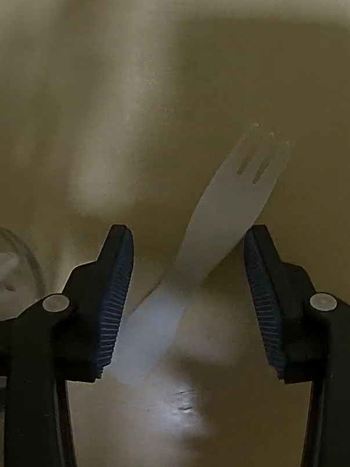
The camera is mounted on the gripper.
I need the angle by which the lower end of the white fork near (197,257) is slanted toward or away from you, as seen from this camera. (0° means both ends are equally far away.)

6° away from me

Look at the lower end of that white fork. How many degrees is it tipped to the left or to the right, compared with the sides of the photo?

31° to the left

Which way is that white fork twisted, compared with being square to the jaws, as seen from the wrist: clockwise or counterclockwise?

clockwise

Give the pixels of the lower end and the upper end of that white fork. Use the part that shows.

(118,379) and (270,129)

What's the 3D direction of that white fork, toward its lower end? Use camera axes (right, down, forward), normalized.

(-0.51, 0.86, 0.07)

